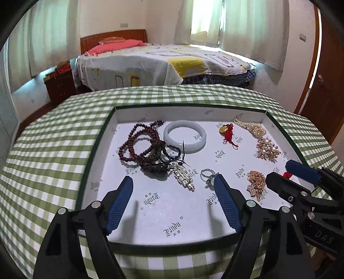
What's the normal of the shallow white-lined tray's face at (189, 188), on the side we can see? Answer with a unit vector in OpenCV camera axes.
[0.04, -0.72, -0.69]
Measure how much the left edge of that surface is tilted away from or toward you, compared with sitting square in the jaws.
Toward by 2°
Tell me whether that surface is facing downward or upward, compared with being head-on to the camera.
Up
